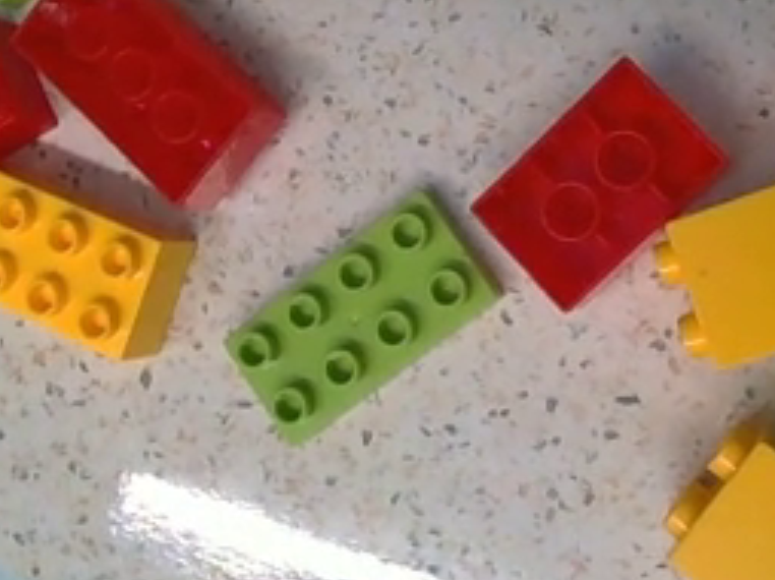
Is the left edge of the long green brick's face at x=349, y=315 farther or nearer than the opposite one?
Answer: farther
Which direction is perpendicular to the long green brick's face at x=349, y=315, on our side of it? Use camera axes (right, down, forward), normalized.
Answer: x=-0.35, y=-0.01, z=-0.94
